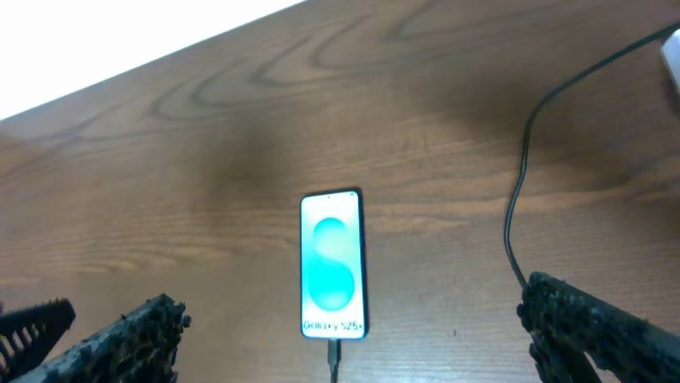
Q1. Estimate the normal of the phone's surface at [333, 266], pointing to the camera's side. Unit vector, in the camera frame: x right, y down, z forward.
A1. [-0.37, -0.22, -0.90]

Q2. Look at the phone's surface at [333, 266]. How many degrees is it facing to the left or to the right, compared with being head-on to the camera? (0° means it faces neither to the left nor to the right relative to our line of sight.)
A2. 23 deg to the left.

